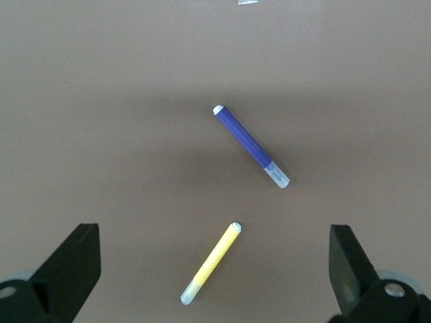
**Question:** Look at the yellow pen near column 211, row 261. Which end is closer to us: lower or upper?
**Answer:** upper

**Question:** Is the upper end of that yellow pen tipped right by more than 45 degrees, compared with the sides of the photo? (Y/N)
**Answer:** N

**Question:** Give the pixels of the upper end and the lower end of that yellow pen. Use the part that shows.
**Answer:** column 238, row 222 and column 183, row 303

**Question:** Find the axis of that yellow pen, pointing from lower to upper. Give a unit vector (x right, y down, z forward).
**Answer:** (0.52, -0.79, -0.32)

